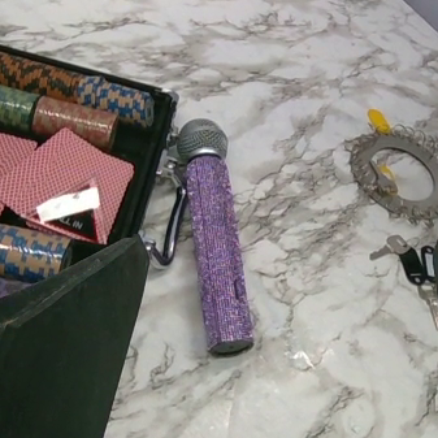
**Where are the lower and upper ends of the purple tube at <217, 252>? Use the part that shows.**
<234, 353> and <202, 155>

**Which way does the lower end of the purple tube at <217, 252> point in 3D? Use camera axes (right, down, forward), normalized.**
(0.14, 0.83, -0.54)

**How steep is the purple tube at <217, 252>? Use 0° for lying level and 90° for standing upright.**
2 degrees

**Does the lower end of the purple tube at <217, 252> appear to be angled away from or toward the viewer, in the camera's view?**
toward

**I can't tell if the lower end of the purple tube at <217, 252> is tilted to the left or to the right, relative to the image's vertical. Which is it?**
right

